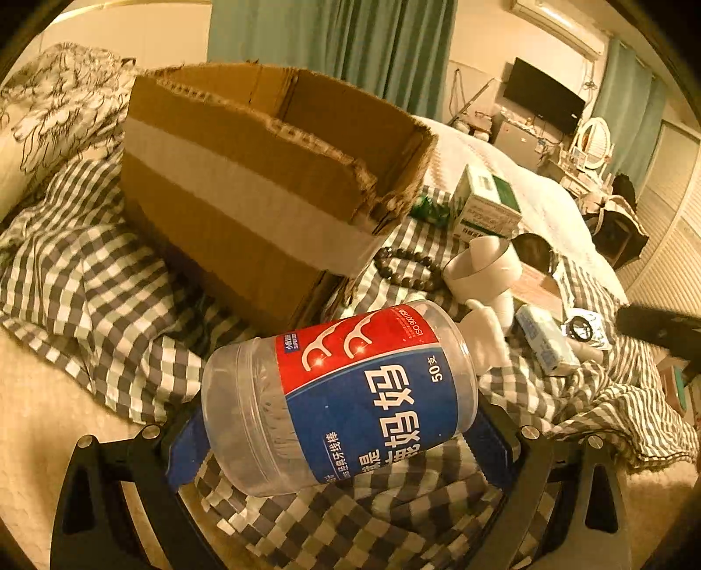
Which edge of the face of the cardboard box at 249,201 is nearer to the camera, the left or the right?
The right edge.
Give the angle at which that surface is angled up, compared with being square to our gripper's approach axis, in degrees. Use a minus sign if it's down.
-22
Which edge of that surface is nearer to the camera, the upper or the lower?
The upper edge.
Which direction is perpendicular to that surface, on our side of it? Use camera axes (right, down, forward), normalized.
x=-0.33, y=0.52, z=-0.79
